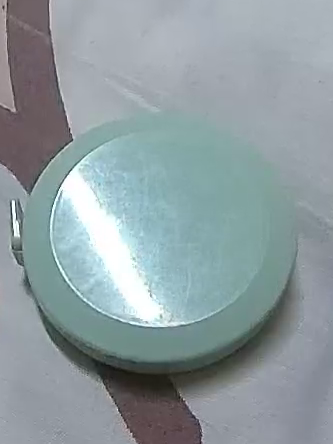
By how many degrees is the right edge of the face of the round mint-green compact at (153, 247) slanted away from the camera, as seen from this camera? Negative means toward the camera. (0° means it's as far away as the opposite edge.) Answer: -3
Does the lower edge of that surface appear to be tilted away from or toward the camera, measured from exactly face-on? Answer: toward the camera
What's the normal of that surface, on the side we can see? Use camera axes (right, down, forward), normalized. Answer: (-0.03, -0.45, -0.89)
